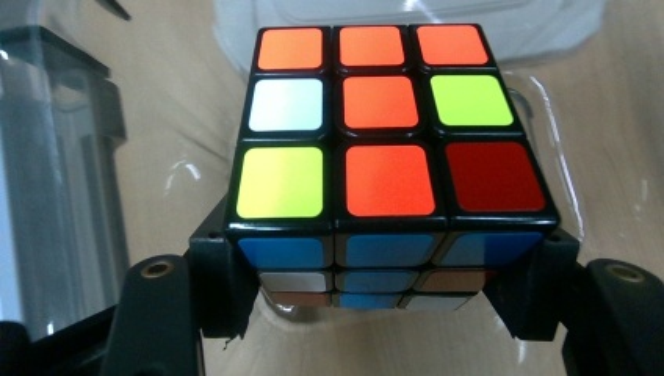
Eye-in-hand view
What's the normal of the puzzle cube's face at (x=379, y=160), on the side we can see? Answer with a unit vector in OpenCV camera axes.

x=-0.03, y=-0.48, z=-0.88

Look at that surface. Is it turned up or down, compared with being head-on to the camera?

Up

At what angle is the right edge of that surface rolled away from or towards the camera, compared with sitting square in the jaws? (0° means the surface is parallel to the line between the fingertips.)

2° towards

